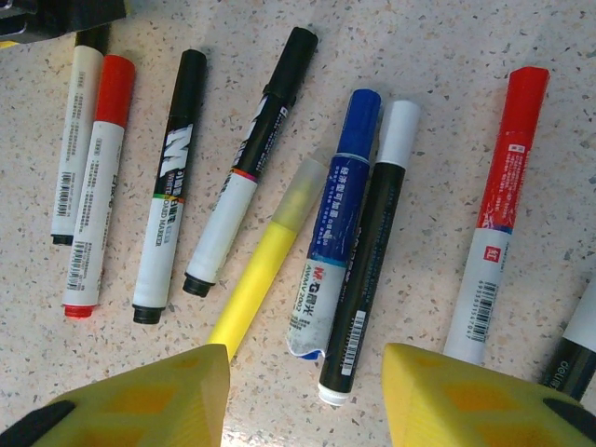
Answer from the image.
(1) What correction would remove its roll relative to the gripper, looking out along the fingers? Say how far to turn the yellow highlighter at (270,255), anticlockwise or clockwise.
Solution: turn it 32° anticlockwise
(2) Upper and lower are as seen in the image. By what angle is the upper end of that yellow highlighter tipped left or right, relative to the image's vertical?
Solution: 28° right
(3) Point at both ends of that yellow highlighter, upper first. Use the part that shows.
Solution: (319,162) and (218,353)
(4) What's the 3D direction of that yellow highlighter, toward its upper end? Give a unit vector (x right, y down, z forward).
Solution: x=0.47, y=-0.88, z=0.03
